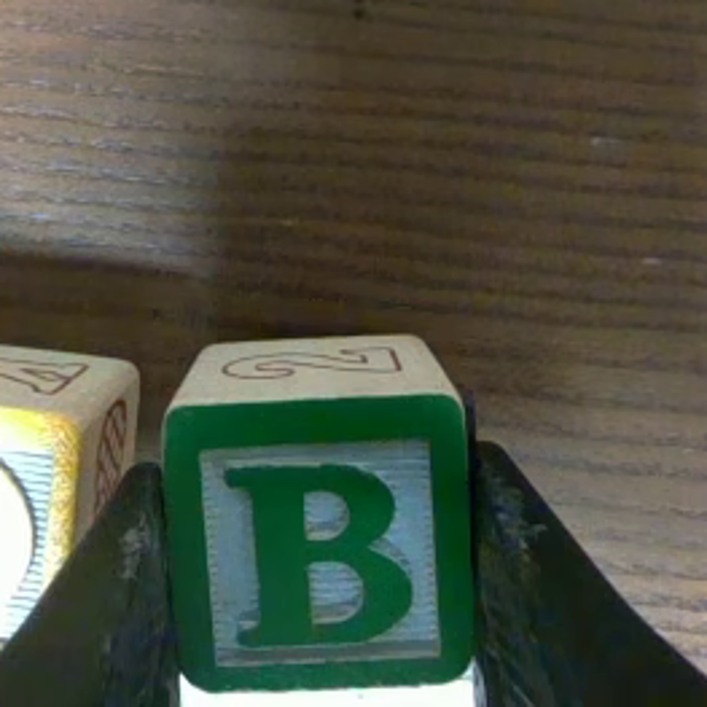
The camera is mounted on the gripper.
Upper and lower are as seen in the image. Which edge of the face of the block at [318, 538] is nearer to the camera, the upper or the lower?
the upper edge
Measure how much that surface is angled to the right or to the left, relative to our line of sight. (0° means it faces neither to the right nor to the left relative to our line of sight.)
to the right by 1°
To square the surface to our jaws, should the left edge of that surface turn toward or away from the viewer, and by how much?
0°
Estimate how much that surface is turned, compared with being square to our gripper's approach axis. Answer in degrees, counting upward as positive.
23
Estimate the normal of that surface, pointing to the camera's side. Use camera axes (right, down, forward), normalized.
x=0.06, y=0.18, z=-0.98
